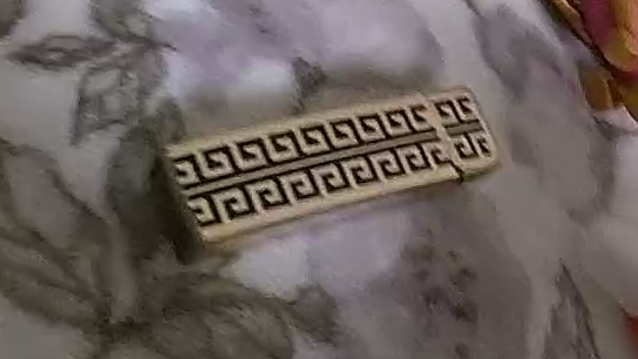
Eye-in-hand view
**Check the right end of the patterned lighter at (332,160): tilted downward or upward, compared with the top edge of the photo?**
up

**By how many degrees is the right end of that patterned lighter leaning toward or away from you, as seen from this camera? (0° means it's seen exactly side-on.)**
away by 34°

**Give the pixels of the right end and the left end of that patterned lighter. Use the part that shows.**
(493,123) and (172,205)

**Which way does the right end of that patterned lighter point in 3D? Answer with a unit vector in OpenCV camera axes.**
(0.82, -0.24, 0.51)

